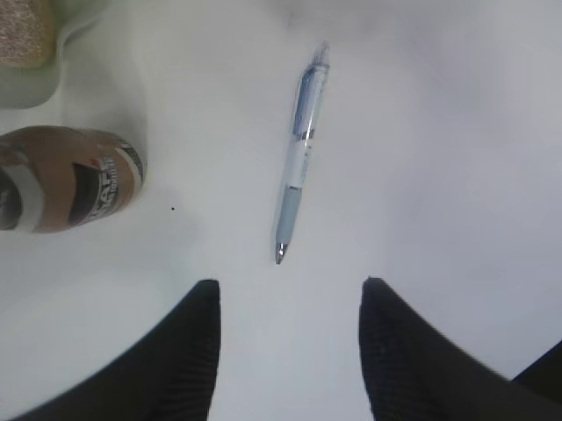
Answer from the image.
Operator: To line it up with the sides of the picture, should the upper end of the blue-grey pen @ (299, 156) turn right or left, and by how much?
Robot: turn it 11 degrees left
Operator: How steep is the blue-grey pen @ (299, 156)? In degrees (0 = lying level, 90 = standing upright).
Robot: 0 degrees
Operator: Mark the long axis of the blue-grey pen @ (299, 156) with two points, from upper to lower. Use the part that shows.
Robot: (321, 41) and (279, 264)
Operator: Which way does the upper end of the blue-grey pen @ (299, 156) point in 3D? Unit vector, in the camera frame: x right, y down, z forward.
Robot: x=0.18, y=-0.98, z=-0.12
